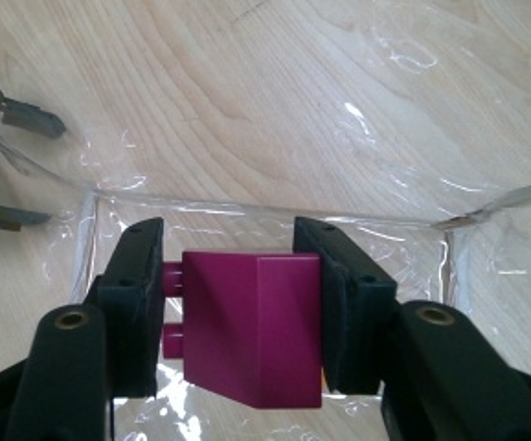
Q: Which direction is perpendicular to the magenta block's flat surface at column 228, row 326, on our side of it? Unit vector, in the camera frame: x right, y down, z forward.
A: (-0.41, 0.00, -0.91)
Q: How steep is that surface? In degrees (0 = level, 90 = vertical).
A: 28 degrees
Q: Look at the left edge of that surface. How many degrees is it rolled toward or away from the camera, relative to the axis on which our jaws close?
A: 35 degrees away
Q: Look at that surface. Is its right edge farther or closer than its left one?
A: Closer
